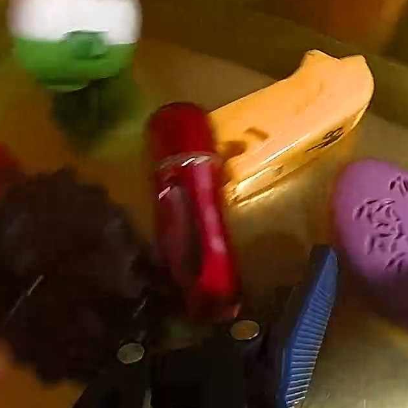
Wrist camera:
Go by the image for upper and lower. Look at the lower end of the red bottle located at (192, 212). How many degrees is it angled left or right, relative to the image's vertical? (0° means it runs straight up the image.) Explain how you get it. Ends: lower (215, 320); upper (182, 102)
Result: 9 deg right
